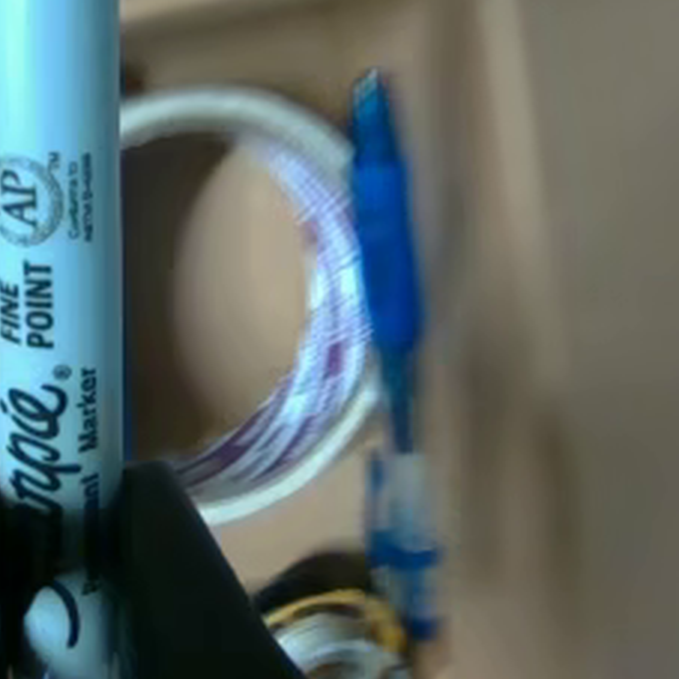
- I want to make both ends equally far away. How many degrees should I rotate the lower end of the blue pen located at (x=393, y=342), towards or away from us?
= turn it 40° towards us
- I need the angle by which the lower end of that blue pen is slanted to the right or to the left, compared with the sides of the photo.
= 3° right
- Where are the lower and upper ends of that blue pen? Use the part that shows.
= (x=411, y=638) and (x=377, y=72)
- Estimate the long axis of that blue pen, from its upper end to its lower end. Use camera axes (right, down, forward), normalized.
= (0.06, 0.80, 0.59)
